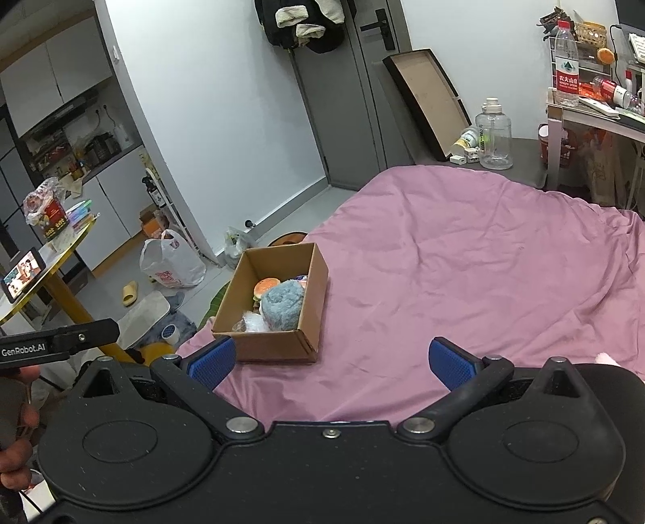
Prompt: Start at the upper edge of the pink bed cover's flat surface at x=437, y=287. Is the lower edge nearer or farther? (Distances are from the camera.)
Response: nearer

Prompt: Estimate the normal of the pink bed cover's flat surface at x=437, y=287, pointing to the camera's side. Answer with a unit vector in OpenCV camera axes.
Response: [-0.32, -0.73, -0.60]

